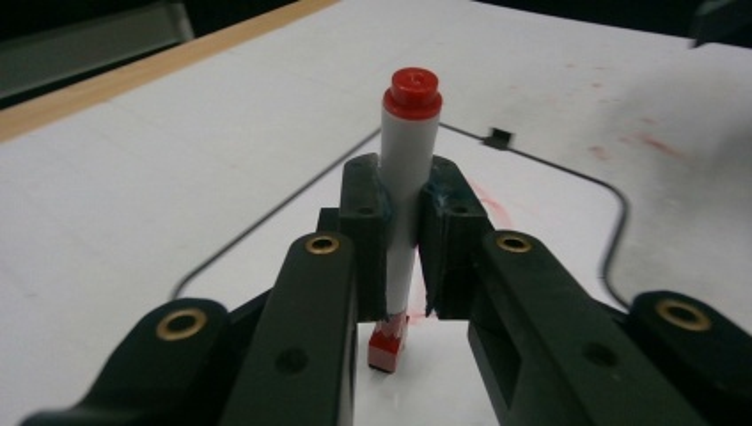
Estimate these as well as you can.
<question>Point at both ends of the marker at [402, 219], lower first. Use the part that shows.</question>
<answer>[389, 372] and [414, 68]</answer>
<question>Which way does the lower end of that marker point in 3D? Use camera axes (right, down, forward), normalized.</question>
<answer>x=-0.03, y=0.84, z=0.55</answer>
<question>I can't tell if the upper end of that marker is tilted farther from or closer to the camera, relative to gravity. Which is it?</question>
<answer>Farther.</answer>
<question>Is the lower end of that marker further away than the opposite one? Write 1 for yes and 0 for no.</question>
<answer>1</answer>
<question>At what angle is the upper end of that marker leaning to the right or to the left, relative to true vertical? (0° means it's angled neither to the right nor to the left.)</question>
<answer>1 degree right.</answer>
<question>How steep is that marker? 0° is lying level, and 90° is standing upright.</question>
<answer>78 degrees.</answer>
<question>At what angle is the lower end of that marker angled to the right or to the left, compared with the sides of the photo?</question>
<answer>5 degrees left.</answer>
